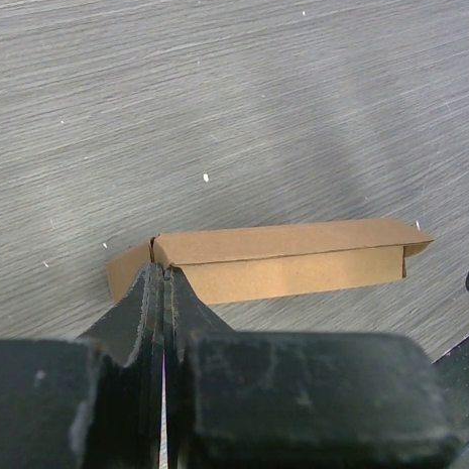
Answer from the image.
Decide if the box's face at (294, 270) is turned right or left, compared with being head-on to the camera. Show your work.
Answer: Normal (right, down, forward): (0.45, 0.28, -0.85)
Result: right
